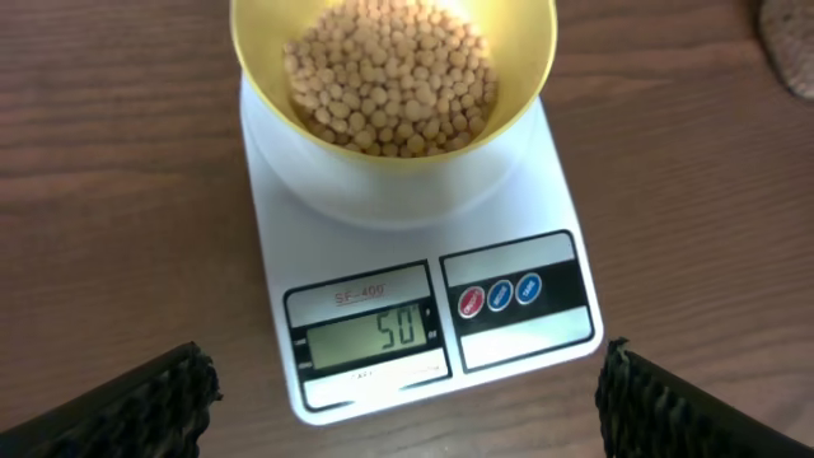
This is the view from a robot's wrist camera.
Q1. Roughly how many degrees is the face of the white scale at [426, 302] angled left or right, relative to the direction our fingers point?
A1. 8° right

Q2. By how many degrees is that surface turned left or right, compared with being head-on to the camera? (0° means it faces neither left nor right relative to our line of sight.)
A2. 9° right

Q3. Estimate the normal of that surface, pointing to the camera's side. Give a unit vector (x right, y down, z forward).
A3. (0.11, -0.11, -0.99)

